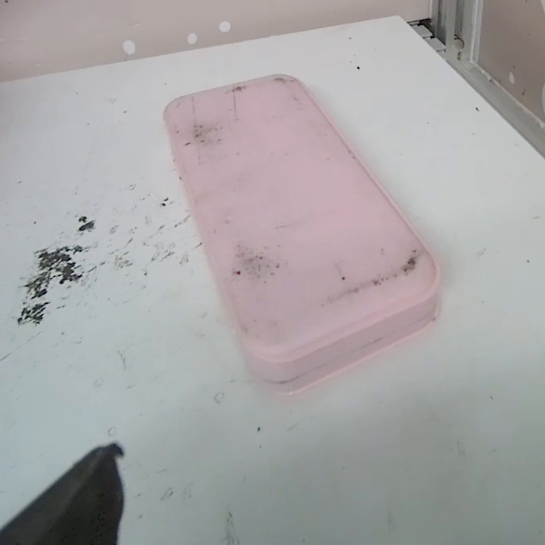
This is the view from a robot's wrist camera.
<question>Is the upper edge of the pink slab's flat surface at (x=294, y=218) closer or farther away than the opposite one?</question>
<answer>farther away</answer>
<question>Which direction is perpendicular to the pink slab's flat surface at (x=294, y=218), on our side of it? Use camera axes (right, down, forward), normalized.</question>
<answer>[-0.13, -0.68, -0.72]</answer>
